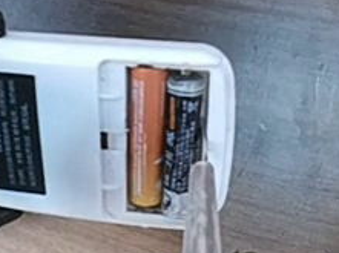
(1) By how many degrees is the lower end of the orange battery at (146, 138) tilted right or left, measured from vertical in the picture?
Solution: left by 1°
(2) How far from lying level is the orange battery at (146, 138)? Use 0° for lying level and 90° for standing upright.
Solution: 26°
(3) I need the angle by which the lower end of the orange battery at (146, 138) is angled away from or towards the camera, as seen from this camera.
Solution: away from the camera by 26°
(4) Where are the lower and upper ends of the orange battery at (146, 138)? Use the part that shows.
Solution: (145, 207) and (148, 68)
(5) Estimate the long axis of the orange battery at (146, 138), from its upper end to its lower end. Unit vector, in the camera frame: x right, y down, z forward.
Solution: [-0.03, 0.91, 0.41]
